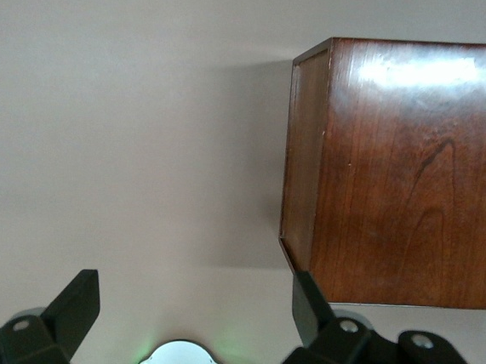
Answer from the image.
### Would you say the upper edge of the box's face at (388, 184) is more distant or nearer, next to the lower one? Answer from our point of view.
nearer

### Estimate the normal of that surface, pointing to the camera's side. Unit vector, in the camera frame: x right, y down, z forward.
(0.07, 0.23, -0.97)

